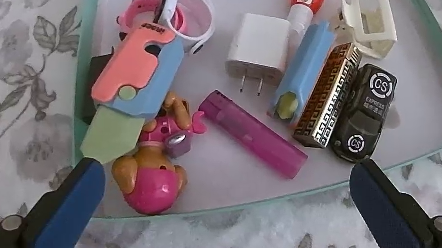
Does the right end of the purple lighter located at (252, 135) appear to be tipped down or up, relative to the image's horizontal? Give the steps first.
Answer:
Ends: right (299, 171); left (204, 98)
Result: Down
